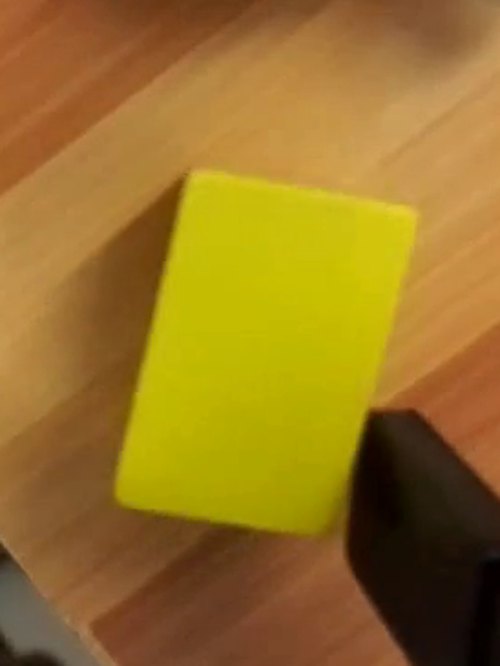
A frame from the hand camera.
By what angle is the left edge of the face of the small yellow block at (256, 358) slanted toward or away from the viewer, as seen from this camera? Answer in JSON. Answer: {"direction": "toward", "degrees": 10}
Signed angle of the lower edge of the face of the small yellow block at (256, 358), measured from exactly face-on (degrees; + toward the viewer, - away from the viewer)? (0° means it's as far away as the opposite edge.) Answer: -13
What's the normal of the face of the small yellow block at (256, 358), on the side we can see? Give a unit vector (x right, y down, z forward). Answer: [0.17, 0.20, -0.96]
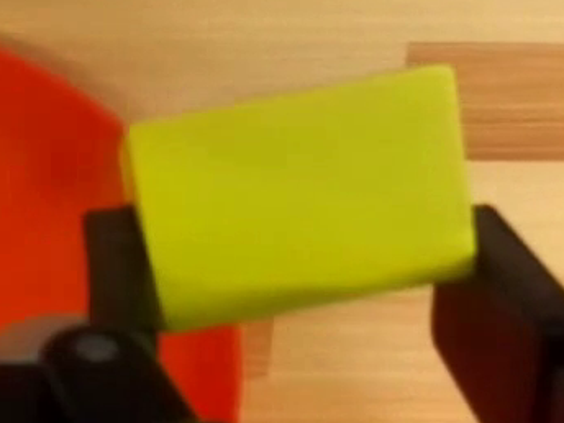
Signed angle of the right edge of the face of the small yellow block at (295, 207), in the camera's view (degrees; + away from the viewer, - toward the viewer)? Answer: 11
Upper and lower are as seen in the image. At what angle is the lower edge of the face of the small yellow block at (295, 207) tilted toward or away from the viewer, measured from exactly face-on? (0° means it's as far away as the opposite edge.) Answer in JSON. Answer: {"direction": "toward", "degrees": 6}
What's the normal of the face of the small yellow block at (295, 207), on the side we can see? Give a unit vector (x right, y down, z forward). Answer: [0.18, -0.10, -0.98]
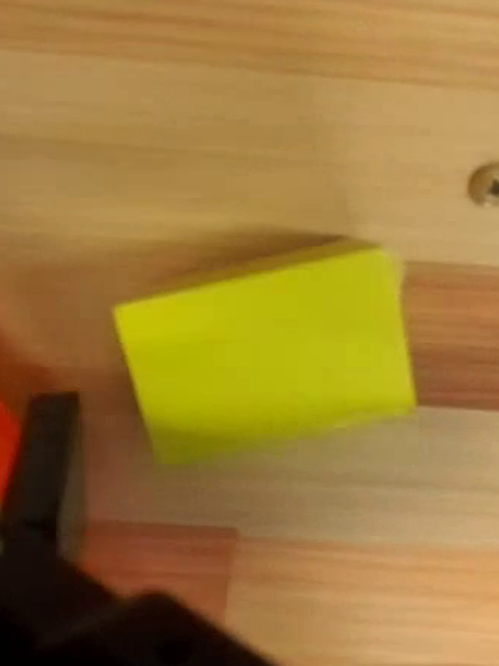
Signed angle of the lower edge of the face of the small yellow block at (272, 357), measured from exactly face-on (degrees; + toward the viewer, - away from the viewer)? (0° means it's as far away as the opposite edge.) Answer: -23
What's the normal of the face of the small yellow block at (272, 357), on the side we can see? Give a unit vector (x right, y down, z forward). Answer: [0.03, 0.36, -0.93]
